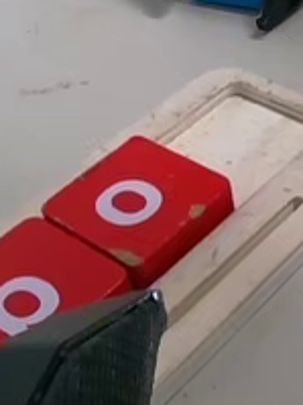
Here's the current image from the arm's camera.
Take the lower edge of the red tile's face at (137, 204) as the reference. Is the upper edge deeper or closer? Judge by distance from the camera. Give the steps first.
Normal (right, down, forward): (-0.15, -0.73, -0.67)
Result: deeper
